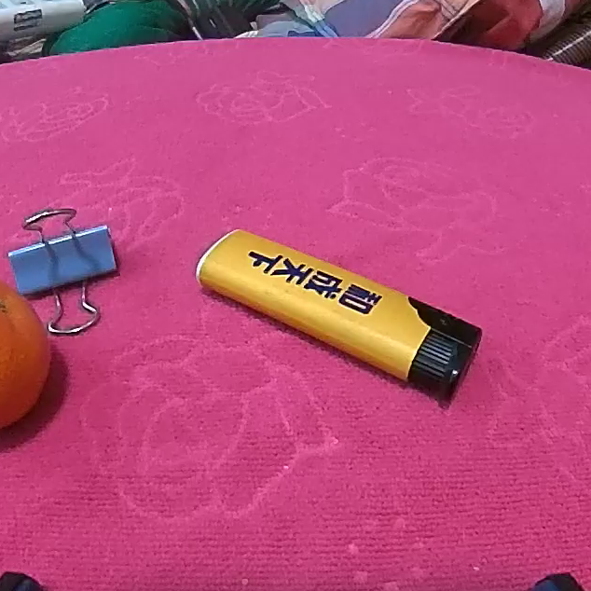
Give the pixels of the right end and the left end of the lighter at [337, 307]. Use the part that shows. [467, 369] and [204, 250]
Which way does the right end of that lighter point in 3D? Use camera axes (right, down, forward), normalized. [0.84, 0.38, -0.39]
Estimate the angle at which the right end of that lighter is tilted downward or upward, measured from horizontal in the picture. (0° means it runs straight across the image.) 24° downward
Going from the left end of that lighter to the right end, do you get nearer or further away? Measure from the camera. Nearer
